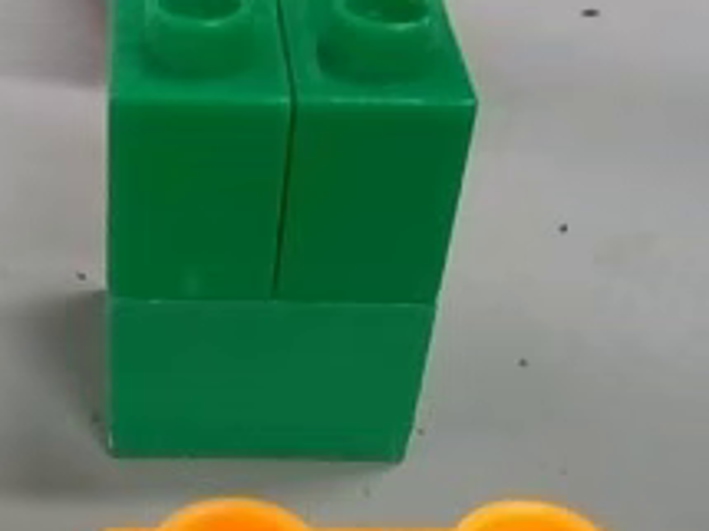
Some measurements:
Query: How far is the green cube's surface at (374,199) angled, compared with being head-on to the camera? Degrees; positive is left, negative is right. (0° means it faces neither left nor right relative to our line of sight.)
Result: -11
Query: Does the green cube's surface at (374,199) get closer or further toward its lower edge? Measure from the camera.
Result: further
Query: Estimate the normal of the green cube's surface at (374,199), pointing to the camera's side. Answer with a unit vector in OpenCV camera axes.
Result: (0.17, 0.37, -0.92)
